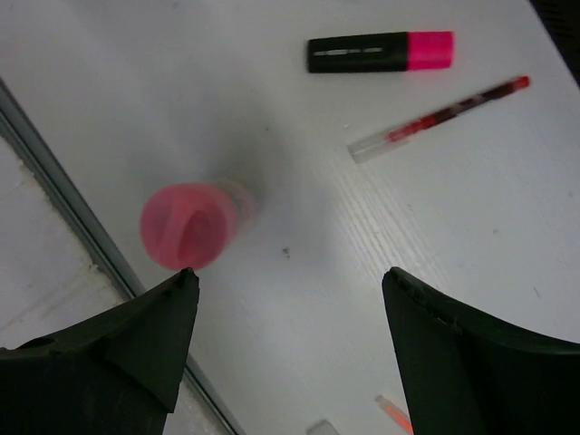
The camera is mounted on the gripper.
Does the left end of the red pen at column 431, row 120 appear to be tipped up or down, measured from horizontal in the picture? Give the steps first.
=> Ends: left column 351, row 155; right column 529, row 78
Result: Down.
